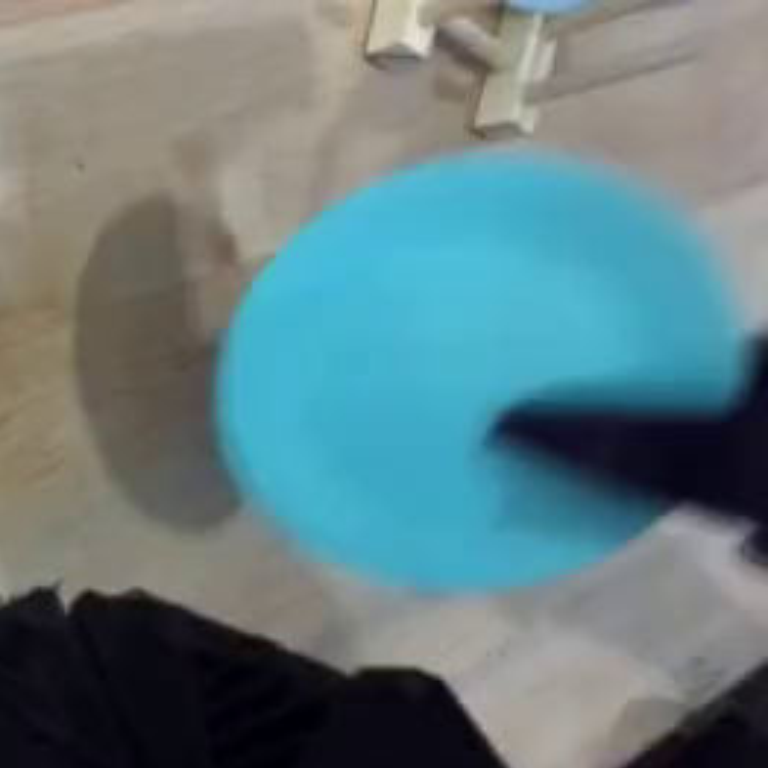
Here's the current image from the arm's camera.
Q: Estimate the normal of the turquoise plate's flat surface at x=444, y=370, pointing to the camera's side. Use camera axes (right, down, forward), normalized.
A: x=0.12, y=0.20, z=-0.97
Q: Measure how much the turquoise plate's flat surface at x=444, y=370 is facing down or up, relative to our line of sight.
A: 11 deg down
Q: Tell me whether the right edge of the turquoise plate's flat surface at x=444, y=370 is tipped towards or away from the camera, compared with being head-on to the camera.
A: away from the camera
